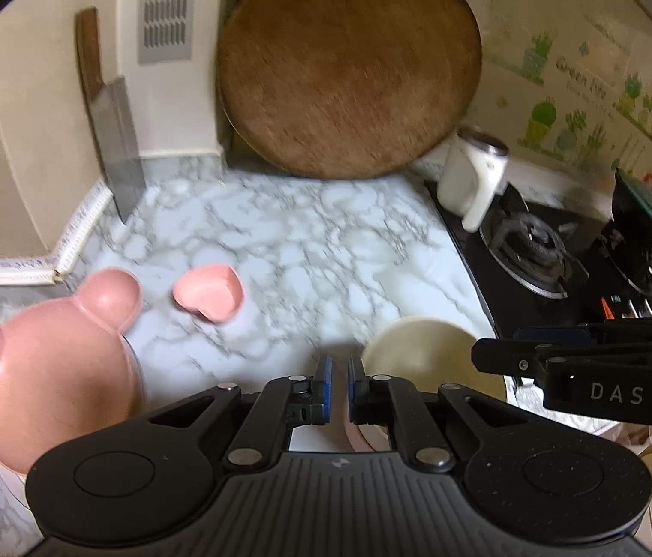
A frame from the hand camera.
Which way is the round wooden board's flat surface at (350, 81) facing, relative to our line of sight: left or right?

Right

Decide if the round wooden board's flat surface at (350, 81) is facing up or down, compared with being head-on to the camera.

Down

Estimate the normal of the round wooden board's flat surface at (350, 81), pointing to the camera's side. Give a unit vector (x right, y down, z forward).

(0.19, 0.79, -0.59)

